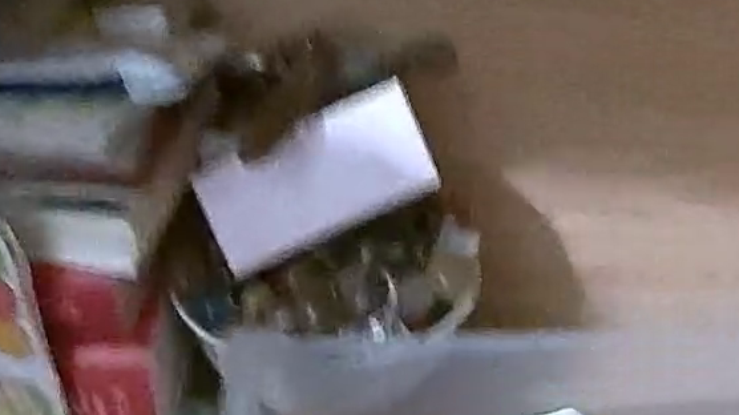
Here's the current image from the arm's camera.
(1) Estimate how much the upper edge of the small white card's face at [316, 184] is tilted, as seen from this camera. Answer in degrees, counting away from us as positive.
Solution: -10
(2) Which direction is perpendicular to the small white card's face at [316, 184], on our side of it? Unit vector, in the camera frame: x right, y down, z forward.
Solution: (0.02, 0.20, -0.98)
